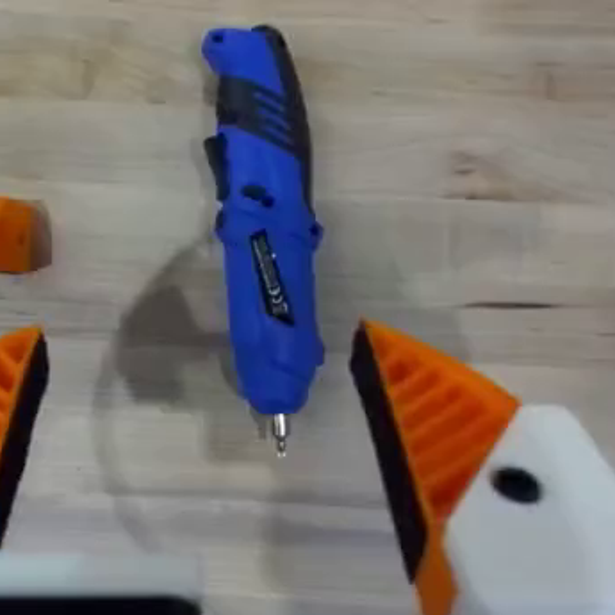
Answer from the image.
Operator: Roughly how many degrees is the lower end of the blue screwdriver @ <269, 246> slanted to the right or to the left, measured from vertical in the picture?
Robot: 3 deg to the right.
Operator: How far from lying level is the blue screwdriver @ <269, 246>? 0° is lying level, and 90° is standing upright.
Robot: 3 deg.
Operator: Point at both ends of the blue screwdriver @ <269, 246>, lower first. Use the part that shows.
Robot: <279, 455> and <258, 23>
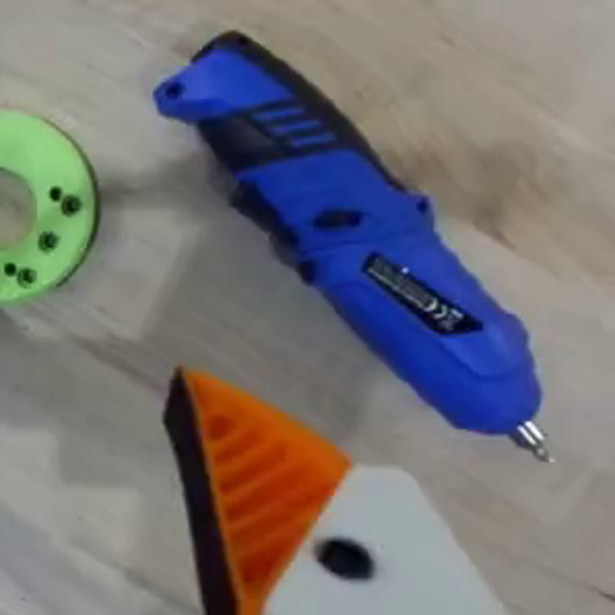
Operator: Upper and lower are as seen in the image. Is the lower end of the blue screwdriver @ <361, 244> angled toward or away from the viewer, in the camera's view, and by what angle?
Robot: 11 deg away from the viewer.
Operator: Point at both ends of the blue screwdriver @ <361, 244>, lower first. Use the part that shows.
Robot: <545, 462> and <198, 51>
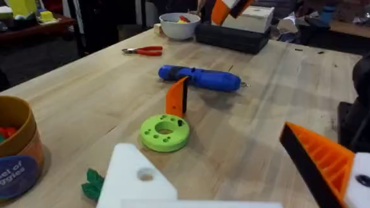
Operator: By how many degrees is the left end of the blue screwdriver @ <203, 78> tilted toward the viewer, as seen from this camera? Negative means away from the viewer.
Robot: -14
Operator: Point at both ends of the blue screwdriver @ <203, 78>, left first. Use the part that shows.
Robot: <159, 68> and <248, 87>
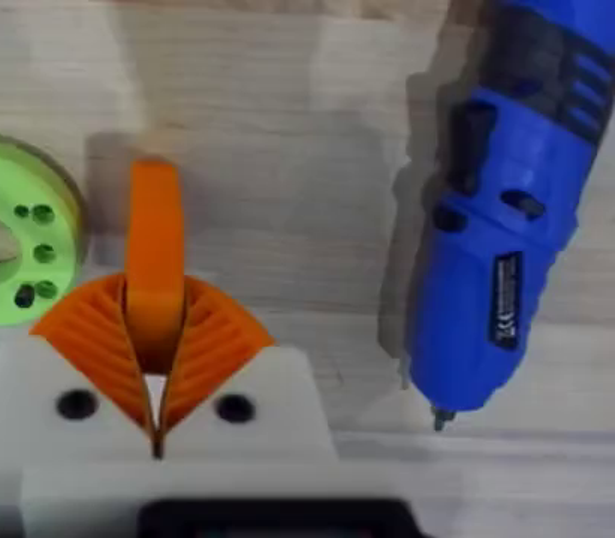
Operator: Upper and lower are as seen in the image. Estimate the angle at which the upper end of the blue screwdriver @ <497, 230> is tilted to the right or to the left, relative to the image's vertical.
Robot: 18 deg to the right.
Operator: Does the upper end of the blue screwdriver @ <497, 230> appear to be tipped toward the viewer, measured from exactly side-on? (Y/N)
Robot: Y
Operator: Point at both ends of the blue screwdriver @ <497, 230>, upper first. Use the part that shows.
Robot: <571, 0> and <434, 428>
